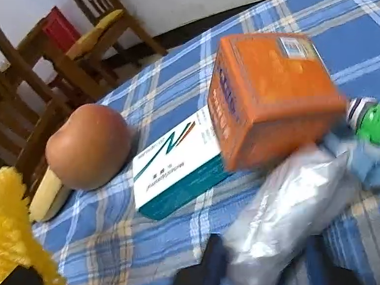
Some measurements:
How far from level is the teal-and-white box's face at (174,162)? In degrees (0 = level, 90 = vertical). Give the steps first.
Normal (right, down, forward): x=-0.58, y=-0.57, z=-0.58
Up: x=-0.59, y=-0.58, z=-0.57
Result: 1 deg
